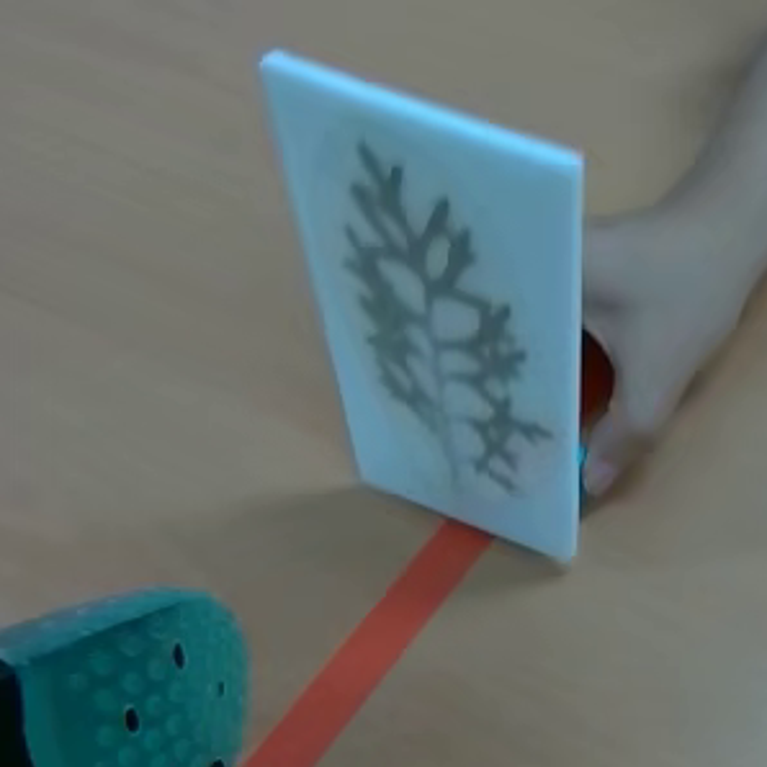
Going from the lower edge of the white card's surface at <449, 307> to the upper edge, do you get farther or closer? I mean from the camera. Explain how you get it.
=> Normal (right, down, forward): x=-0.57, y=0.58, z=-0.58
Result: closer
